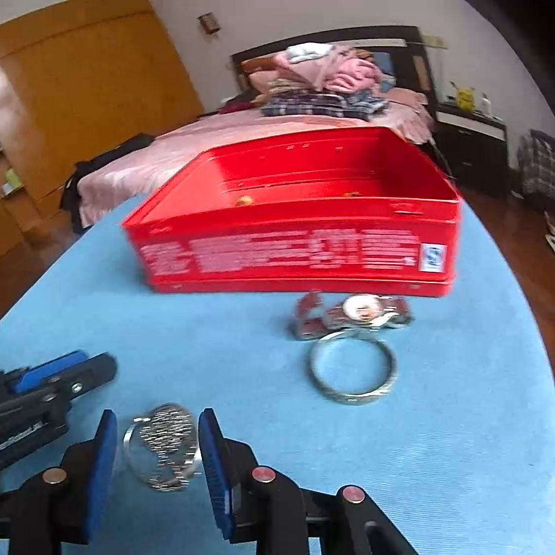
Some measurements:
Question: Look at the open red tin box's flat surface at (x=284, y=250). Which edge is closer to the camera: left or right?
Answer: the right edge

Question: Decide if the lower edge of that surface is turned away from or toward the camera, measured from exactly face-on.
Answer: away

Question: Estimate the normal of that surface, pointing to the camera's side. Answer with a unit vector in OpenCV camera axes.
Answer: x=-0.17, y=0.59, z=-0.79

